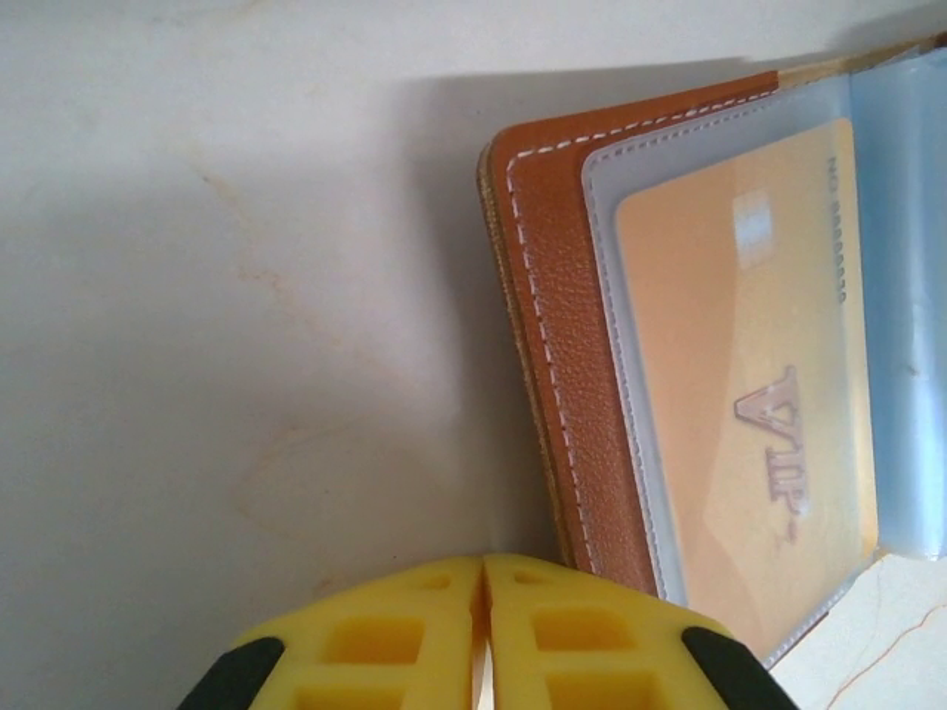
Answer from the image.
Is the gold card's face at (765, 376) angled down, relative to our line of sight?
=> Yep
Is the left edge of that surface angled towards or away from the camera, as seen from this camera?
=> Towards the camera
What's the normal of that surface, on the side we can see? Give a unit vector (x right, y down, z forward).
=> x=0.53, y=0.10, z=-0.84
